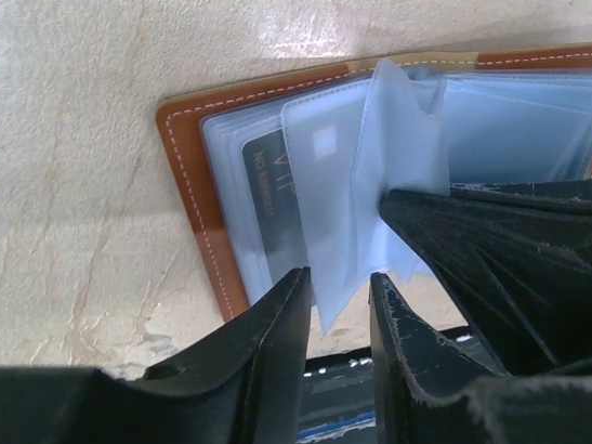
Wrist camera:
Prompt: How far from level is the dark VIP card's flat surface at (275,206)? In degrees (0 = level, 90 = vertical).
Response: 4°

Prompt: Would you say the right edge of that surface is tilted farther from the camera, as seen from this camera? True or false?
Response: true

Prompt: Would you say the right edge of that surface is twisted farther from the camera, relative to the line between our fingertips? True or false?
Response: true

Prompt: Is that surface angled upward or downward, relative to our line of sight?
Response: down

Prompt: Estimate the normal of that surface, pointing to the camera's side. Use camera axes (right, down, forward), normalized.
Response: (0.27, 0.59, -0.76)

